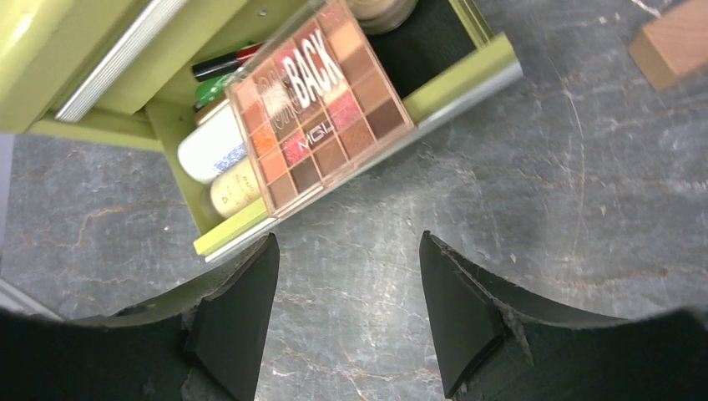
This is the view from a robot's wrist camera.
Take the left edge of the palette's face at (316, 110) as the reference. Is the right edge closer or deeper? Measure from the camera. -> closer
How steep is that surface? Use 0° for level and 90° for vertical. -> 3°
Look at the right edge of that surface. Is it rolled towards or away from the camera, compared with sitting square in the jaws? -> towards
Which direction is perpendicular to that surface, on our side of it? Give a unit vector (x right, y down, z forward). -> x=-0.46, y=-0.07, z=-0.88
